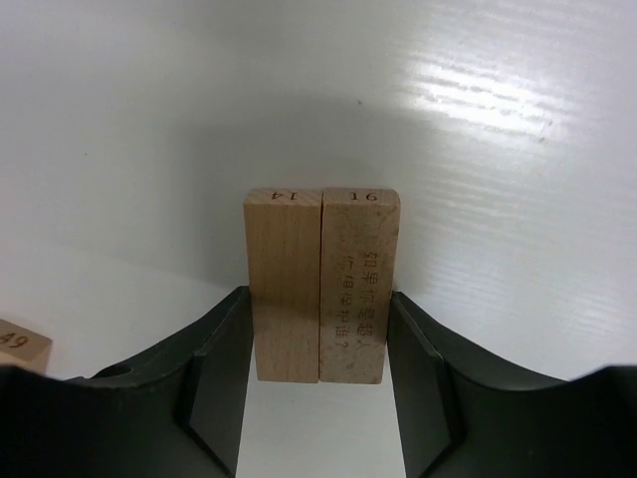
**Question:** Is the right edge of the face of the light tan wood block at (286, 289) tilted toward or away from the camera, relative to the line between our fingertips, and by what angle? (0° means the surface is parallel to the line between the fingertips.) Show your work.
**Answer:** Normal (right, down, forward): x=-0.08, y=0.40, z=-0.91
Line between the fingertips: x=1.00, y=-0.01, z=-0.01
Result: 4 degrees toward the camera

